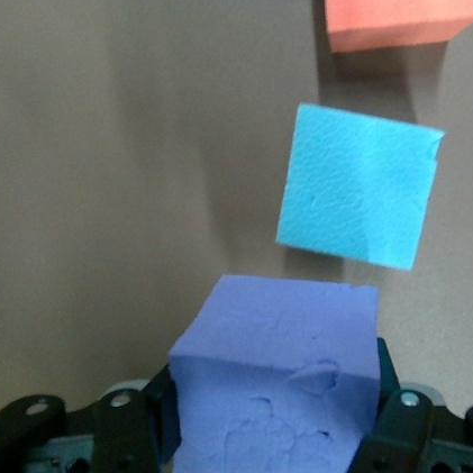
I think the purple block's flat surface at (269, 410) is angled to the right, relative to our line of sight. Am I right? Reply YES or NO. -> NO
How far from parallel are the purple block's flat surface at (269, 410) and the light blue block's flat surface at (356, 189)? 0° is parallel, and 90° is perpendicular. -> 1 degree
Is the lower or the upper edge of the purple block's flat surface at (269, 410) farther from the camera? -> the lower edge
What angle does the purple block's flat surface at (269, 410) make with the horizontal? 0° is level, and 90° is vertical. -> 1 degree
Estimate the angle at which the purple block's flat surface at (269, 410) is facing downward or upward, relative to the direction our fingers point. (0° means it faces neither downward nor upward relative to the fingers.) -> 6 degrees downward
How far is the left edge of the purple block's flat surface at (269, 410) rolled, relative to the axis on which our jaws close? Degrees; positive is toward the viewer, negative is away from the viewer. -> -6
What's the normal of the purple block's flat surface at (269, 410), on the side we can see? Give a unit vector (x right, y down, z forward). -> (-0.27, 0.25, -0.93)
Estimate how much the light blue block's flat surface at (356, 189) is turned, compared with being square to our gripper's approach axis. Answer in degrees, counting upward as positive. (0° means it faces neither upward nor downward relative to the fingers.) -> -6
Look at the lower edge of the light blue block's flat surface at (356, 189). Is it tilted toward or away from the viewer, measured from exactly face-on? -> away from the viewer
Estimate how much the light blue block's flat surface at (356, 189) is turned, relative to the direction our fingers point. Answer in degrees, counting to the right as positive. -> -5
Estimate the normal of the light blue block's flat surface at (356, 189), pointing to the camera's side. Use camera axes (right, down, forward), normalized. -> (-0.25, 0.26, -0.93)
